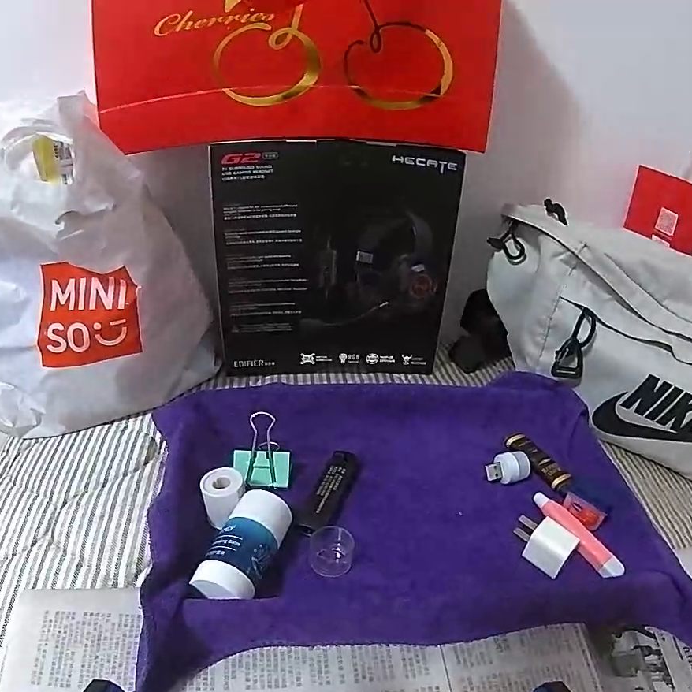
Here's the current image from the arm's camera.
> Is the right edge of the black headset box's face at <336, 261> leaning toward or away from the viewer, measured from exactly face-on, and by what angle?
Away by 6°
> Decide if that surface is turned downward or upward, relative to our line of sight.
Down
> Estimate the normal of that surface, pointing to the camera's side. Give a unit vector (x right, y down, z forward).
[0.11, 0.46, -0.88]
